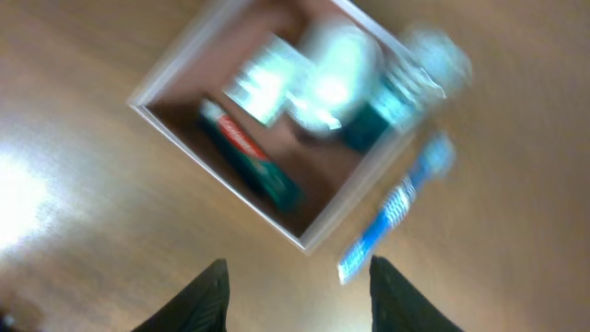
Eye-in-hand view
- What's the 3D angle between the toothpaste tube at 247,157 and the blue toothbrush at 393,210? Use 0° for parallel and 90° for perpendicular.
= 83 degrees
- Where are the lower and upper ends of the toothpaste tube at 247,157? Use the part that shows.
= 293,208 and 200,105
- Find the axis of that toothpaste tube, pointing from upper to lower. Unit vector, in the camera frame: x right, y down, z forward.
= x=0.67, y=0.74, z=-0.01
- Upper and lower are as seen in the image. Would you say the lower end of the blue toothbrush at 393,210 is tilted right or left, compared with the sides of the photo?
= left
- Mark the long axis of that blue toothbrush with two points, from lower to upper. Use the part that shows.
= 337,279 and 452,138
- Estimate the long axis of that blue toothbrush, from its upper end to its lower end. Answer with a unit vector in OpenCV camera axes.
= x=-0.65, y=0.76, z=-0.07
